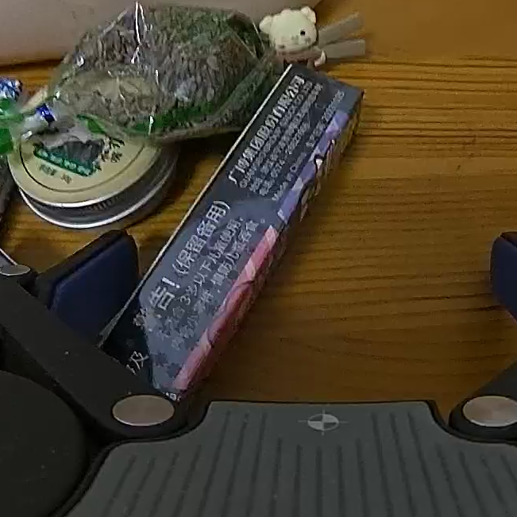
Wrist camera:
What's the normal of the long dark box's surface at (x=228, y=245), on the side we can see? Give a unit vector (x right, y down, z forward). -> x=-0.09, y=-0.42, z=-0.91
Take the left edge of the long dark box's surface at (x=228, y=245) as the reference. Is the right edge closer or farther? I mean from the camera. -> Closer
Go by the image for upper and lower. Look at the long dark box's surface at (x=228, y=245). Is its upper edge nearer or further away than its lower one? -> Further away
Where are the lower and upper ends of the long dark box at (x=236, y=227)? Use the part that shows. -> (x=143, y=382) and (x=331, y=71)
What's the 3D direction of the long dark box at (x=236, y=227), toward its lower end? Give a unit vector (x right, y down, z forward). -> x=-0.47, y=0.82, z=-0.33
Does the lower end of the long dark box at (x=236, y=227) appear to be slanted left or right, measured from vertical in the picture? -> Left
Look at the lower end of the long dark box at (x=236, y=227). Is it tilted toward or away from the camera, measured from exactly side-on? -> Toward the camera
